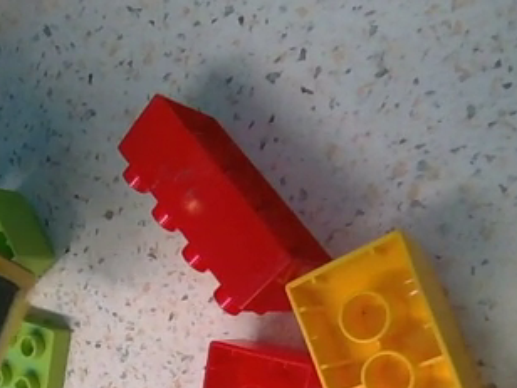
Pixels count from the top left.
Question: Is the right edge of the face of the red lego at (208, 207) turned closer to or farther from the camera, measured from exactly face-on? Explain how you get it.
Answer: Normal (right, down, forward): x=-0.45, y=-0.15, z=-0.88
Result: Closer

